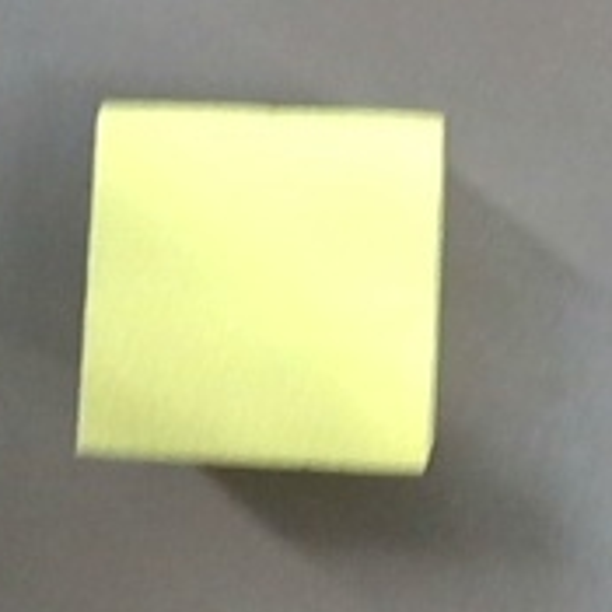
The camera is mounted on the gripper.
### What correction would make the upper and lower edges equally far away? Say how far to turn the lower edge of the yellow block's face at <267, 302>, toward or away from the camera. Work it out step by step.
Normal (right, down, forward): (-0.11, -0.04, -0.99)
Result: Turn it 2° away from the camera

